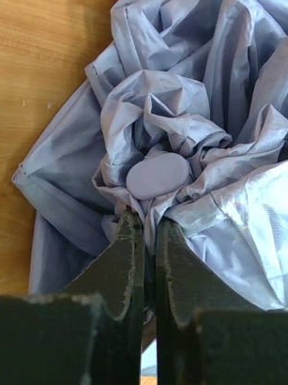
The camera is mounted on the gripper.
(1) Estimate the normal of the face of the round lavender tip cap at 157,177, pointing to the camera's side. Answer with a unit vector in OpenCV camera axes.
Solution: [-0.24, -0.49, -0.84]
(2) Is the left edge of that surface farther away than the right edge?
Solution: yes
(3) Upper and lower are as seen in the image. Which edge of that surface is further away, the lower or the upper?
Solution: upper
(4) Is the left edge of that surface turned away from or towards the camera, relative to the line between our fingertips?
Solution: away
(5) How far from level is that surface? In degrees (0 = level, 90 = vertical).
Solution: 79°
